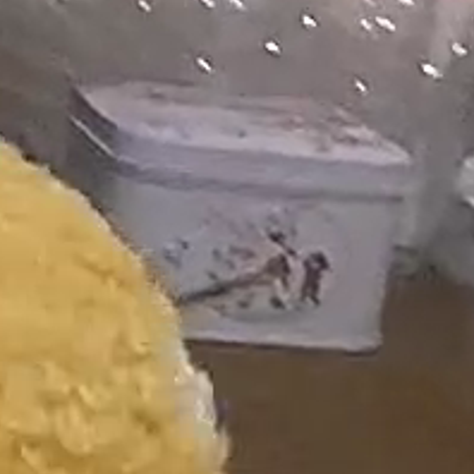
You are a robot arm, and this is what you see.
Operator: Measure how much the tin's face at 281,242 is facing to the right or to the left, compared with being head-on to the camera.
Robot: 25 deg right
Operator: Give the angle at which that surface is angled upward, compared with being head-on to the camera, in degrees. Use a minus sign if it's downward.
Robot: -16
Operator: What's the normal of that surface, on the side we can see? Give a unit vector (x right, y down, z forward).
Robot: (0.39, 0.25, -0.89)
